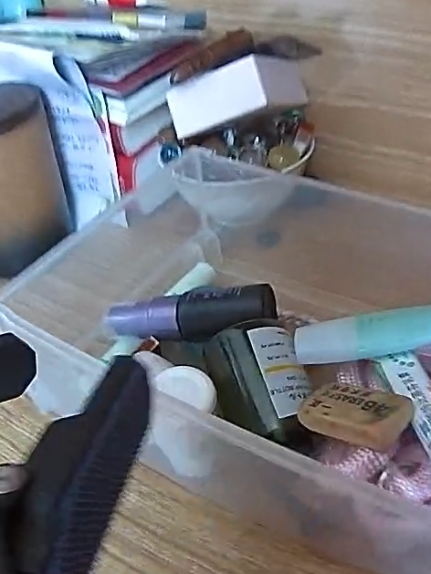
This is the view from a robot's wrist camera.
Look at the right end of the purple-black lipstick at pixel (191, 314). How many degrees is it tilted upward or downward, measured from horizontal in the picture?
upward by 9°
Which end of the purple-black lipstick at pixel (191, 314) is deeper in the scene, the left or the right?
the left end
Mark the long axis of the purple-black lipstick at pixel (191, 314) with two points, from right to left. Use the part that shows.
(276, 301) and (105, 326)
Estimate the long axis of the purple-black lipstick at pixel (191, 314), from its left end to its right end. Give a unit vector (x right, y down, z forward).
x=0.90, y=-0.16, z=-0.41
